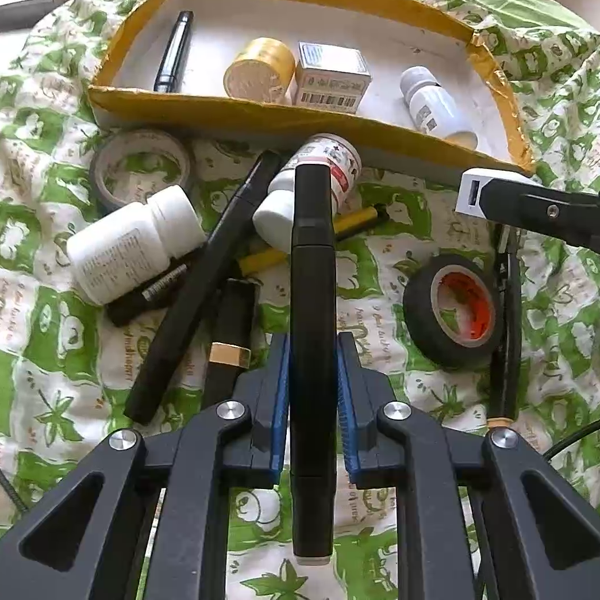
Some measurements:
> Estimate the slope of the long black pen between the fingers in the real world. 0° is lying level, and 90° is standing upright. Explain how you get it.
Ends: lower <312, 562>; upper <313, 161>
Axis, upper to lower (right, down, forward): x=-0.01, y=0.98, z=-0.18
Up: x=0.25, y=-0.30, z=-0.92
Result: 7°
